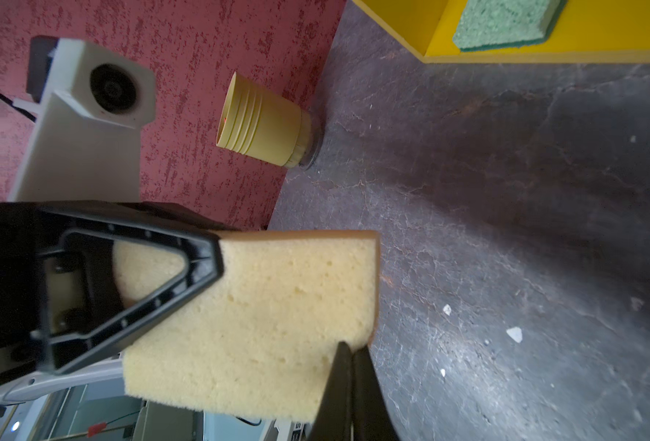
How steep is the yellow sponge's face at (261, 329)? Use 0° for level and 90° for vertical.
47 degrees
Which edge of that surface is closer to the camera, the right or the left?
Right
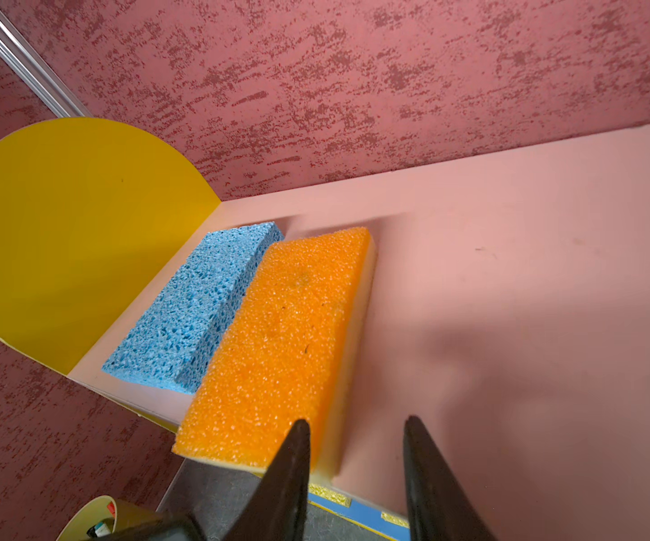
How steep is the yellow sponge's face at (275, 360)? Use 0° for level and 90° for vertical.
1 degree
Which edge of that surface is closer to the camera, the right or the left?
Right
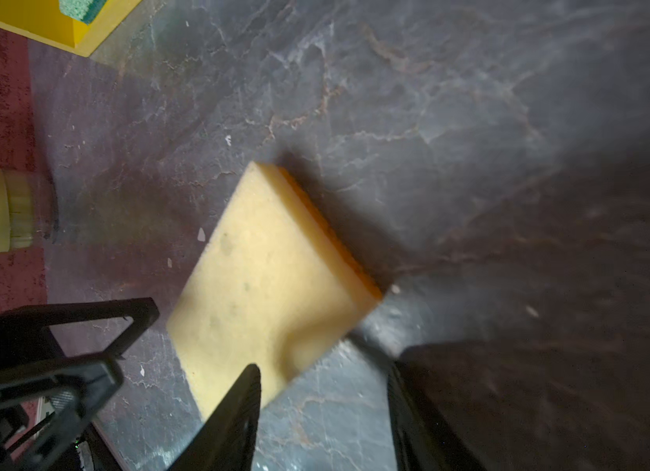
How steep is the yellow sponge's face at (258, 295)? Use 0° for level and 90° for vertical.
1 degree
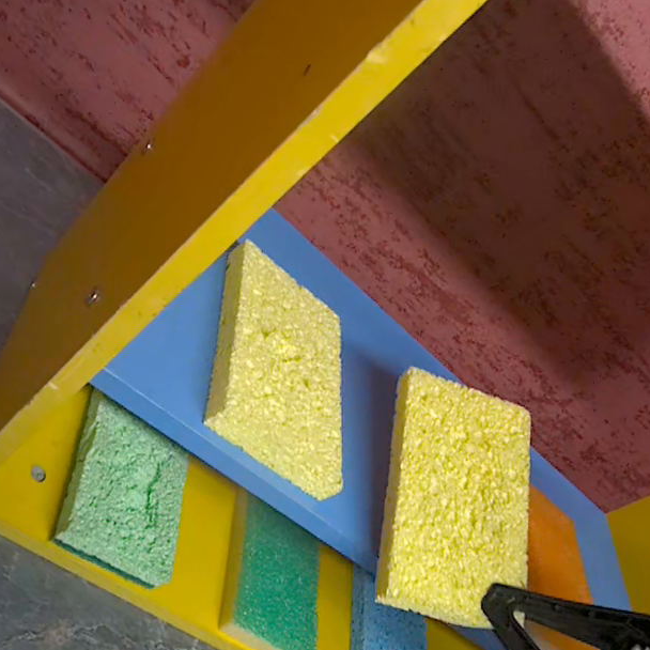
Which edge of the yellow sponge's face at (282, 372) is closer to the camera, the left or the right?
Left
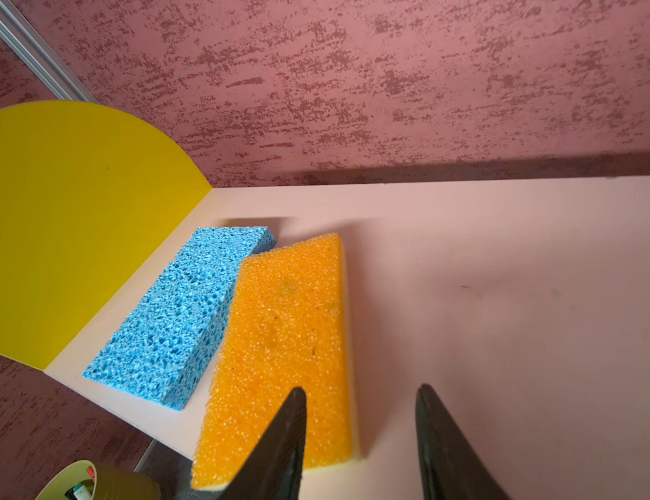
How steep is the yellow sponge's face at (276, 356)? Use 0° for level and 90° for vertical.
2 degrees
